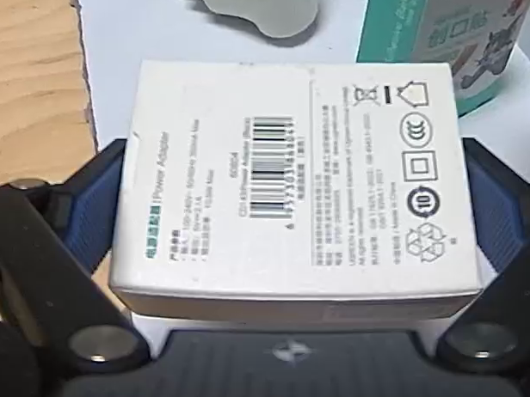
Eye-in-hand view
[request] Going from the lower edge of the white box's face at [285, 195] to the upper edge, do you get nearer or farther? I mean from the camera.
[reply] Farther.
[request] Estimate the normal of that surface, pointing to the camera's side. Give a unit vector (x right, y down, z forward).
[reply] x=-0.02, y=-0.40, z=-0.92
